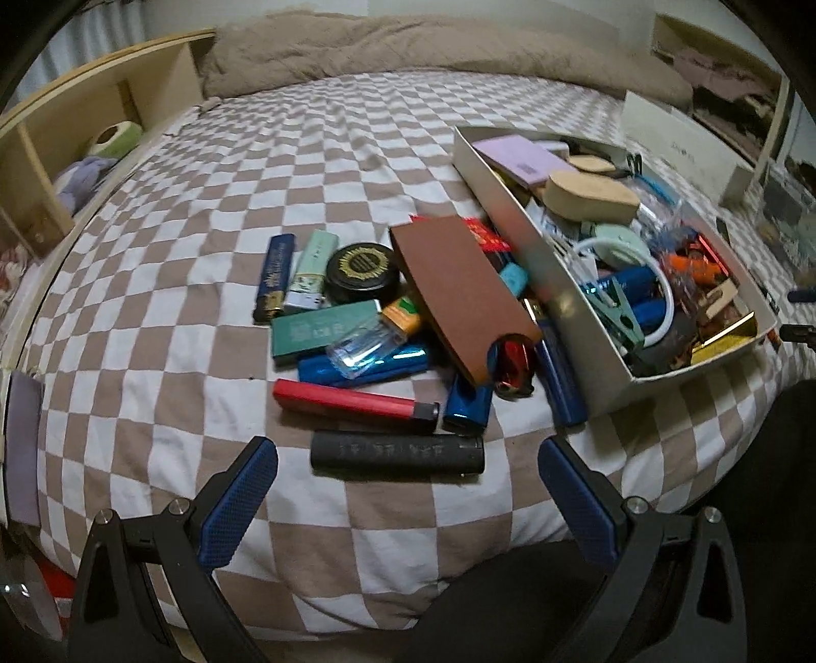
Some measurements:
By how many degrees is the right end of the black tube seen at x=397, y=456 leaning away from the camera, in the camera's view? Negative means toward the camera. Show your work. Ends: right x=484, y=455; left x=310, y=451
Axis, left to right (right, down, forward): (1.00, 0.03, 0.03)
Result: 1
